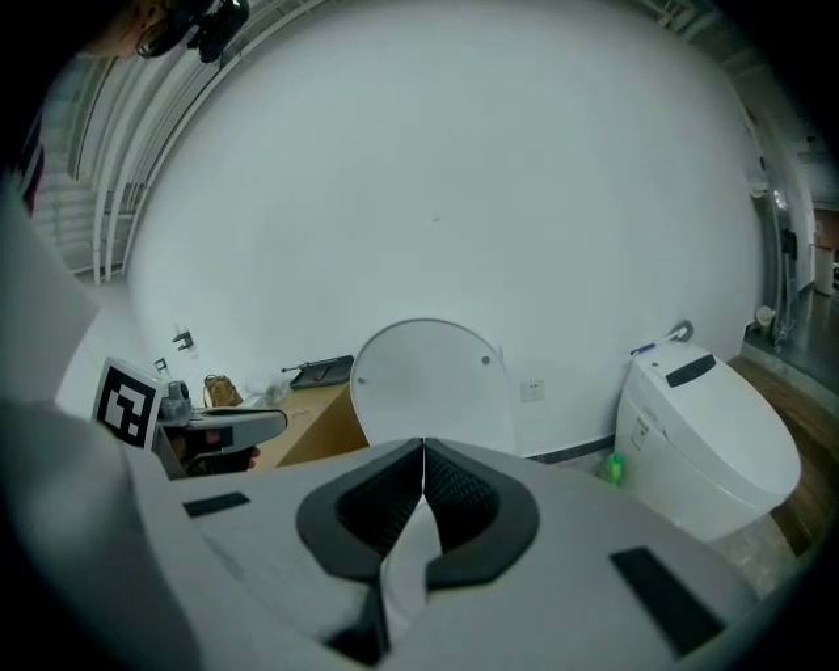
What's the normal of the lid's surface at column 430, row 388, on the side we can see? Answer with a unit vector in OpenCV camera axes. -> (-0.19, 0.21, -0.96)
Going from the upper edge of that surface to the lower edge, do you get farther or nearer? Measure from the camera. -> Farther
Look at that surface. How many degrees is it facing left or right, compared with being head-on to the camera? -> 9° left
